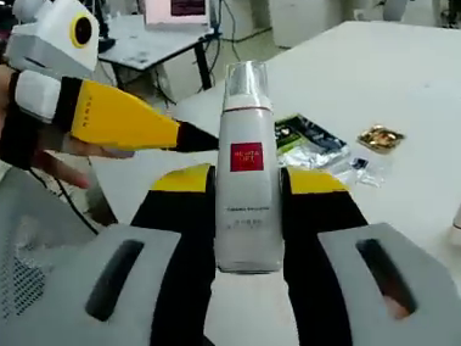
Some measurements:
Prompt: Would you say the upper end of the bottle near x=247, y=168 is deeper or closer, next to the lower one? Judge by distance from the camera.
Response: deeper

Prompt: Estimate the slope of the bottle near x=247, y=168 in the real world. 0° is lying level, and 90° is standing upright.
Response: 20 degrees

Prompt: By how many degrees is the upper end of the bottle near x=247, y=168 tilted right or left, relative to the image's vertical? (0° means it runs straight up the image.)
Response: left by 1 degree

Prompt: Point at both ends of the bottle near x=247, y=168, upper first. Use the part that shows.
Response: x=246, y=61 and x=249, y=273

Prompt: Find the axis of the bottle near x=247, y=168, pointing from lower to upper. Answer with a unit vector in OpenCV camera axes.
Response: (0.03, -0.90, 0.43)

